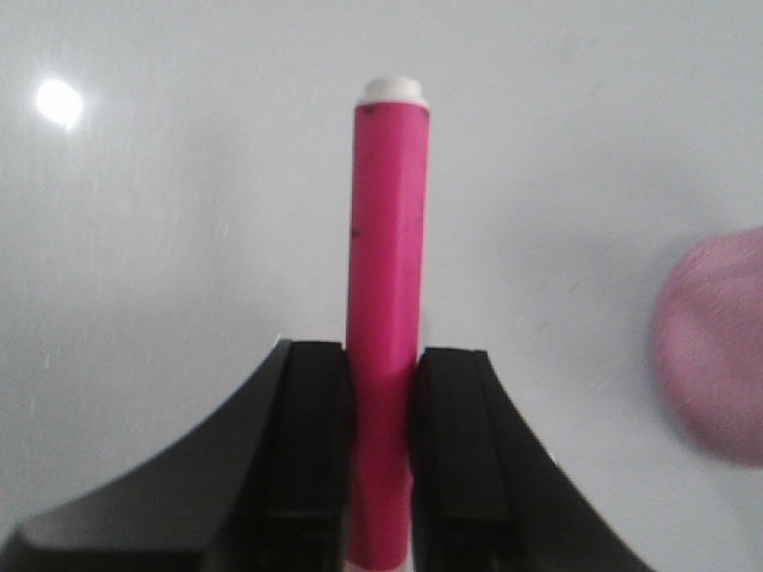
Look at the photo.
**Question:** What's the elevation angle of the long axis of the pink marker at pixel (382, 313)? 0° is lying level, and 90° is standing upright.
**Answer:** 16°

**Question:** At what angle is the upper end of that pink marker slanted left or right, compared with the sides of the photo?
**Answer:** 2° right

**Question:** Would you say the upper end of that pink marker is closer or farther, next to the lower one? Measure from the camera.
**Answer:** closer

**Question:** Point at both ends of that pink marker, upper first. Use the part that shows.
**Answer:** (388, 77) and (375, 571)

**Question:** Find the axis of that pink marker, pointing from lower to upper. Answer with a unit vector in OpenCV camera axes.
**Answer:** (0.03, -0.99, -0.15)

